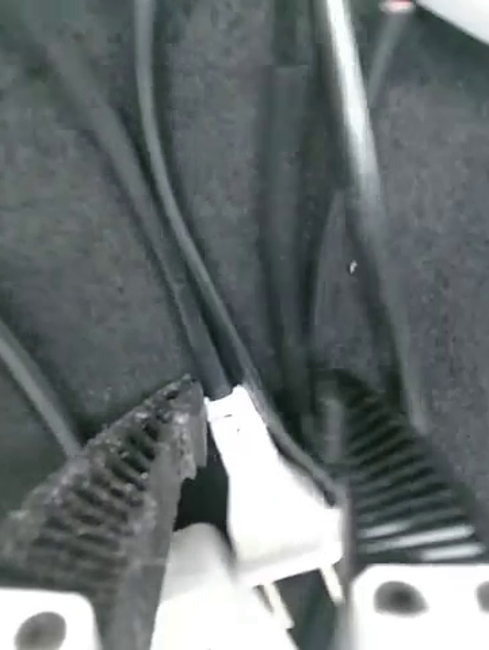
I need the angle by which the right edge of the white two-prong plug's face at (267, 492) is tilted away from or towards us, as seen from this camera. 7° away
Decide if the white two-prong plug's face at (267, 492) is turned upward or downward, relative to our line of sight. down
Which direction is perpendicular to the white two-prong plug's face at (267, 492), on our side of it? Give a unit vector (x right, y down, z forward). [0.08, 0.11, -0.99]
